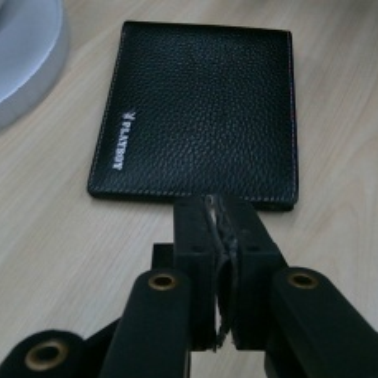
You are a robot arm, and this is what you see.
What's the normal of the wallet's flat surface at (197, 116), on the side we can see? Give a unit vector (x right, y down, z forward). x=0.00, y=-0.46, z=-0.89
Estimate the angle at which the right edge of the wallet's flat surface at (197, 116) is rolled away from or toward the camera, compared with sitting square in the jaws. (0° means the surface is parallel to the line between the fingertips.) Toward by 1°.
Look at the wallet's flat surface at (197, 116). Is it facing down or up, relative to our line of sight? Up.
